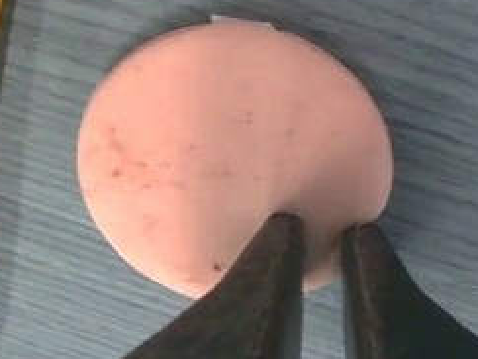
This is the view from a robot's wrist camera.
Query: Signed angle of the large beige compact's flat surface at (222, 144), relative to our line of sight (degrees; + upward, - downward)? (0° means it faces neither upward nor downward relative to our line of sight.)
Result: -23
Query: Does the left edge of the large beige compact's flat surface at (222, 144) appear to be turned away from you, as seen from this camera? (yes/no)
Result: Yes
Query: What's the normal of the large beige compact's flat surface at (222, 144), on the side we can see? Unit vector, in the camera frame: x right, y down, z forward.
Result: x=-0.18, y=0.43, z=-0.89
